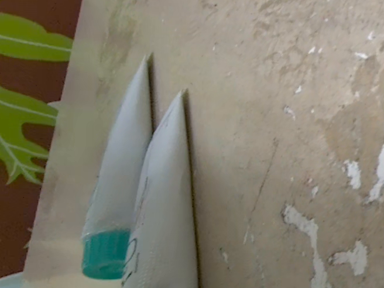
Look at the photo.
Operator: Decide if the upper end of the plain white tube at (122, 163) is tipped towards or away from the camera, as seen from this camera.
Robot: Away
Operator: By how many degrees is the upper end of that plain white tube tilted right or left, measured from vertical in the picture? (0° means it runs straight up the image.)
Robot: 13° right
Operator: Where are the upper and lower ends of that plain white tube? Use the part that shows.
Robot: (147, 53) and (96, 279)
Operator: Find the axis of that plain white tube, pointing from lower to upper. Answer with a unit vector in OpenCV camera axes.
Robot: x=0.10, y=-0.78, z=0.61
